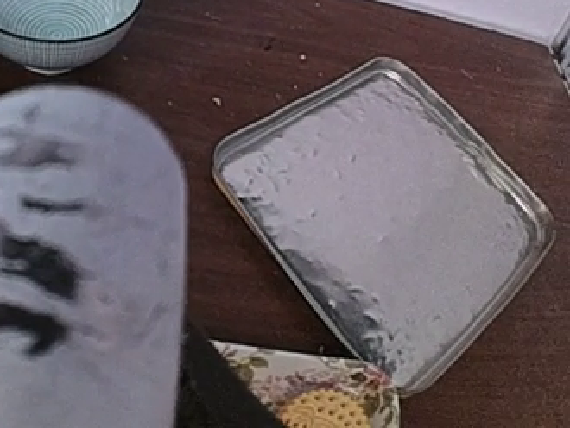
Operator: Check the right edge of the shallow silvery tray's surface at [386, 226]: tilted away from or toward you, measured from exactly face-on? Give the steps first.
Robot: Normal (right, down, forward): [0.33, -0.52, -0.79]
Result: away
